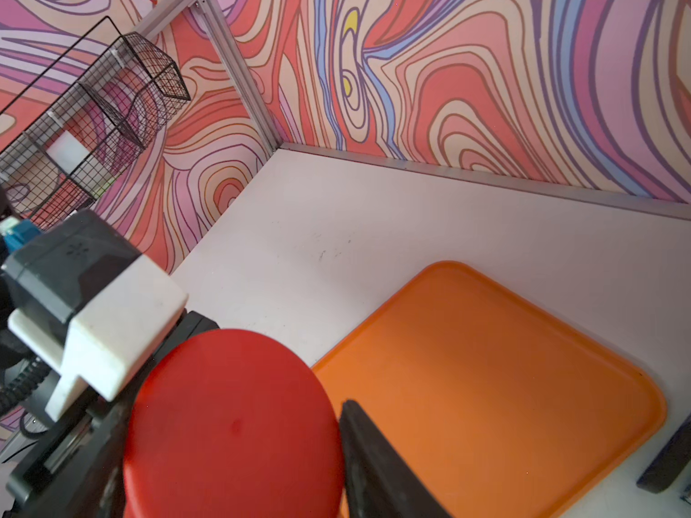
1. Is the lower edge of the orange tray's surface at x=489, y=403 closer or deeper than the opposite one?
closer
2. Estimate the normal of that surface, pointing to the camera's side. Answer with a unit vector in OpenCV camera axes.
[-0.25, -0.56, -0.79]
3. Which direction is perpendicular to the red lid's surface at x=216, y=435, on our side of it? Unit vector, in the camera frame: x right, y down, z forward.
[0.36, -0.58, -0.73]
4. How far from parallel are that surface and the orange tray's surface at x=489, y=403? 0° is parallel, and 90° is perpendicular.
36°
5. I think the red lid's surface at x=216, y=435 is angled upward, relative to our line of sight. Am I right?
yes
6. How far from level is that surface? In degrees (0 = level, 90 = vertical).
36°
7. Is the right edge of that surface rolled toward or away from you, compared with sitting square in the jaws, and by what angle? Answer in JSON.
{"direction": "away", "degrees": 6}
